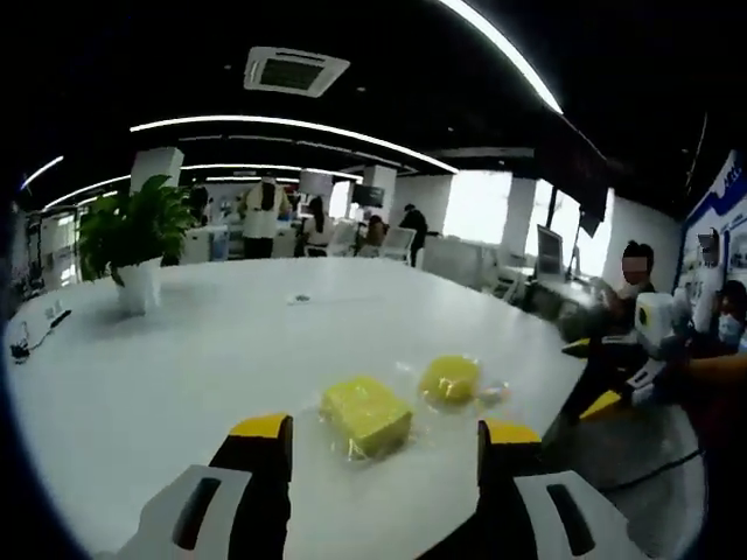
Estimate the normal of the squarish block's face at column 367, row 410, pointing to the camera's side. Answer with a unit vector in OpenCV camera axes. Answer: x=0.13, y=-0.95, z=-0.28
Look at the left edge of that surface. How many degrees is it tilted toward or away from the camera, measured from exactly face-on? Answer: 8 deg toward
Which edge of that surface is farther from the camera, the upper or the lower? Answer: upper
